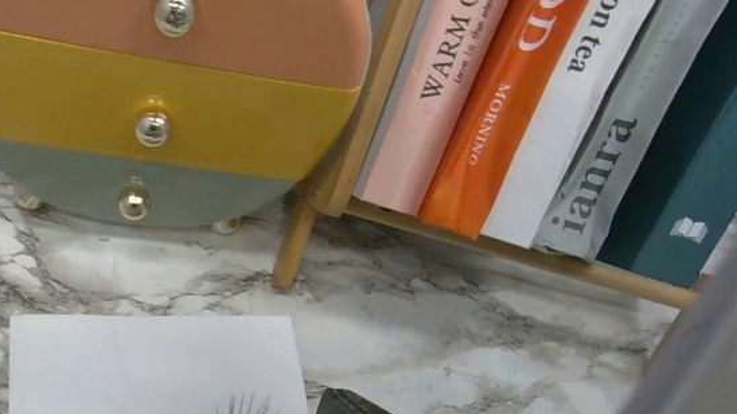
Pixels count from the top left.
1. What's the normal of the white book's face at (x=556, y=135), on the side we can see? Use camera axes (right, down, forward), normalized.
(0.33, 0.15, -0.93)
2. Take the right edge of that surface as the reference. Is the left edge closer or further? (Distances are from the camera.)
Closer
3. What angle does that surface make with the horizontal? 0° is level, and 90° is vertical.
43°
